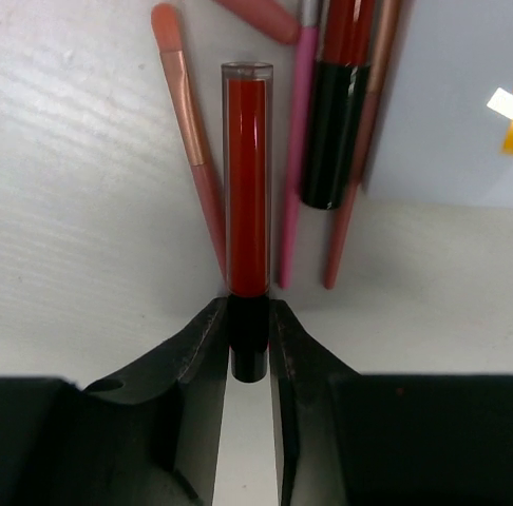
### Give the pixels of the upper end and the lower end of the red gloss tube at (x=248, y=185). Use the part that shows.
(x=248, y=62) and (x=248, y=297)

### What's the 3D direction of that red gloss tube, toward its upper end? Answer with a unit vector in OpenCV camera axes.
[0.01, -0.87, -0.49]

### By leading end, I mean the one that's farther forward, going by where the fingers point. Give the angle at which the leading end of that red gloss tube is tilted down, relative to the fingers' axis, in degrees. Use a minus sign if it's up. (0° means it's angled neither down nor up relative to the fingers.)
-70

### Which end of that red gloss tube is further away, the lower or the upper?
The lower end

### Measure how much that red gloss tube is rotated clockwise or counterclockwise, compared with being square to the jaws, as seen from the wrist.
1 degree clockwise

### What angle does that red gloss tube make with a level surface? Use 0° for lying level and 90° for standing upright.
4 degrees

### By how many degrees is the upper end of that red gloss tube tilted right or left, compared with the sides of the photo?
0 degrees

